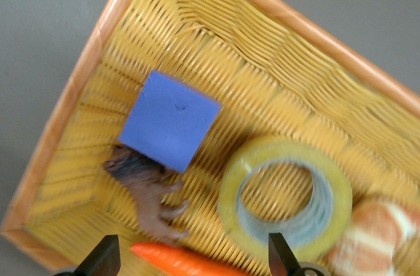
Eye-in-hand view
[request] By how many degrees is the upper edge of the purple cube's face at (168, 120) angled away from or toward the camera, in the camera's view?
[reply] 5 degrees toward
